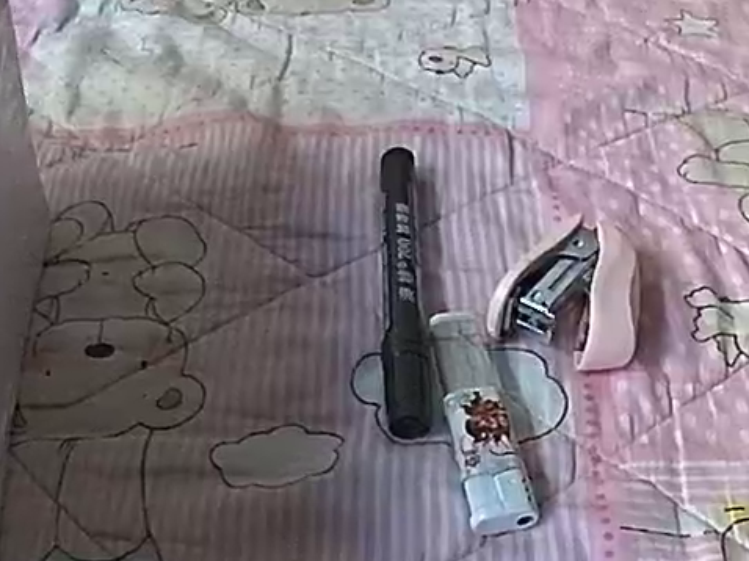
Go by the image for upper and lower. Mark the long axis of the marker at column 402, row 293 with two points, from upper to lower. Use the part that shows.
column 396, row 146 and column 411, row 441

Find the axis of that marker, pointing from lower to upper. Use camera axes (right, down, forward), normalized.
x=-0.02, y=-0.69, z=0.72

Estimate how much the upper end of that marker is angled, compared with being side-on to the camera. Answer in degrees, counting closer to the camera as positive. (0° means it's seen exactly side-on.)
-47

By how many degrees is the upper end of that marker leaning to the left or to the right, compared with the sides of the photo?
3 deg left

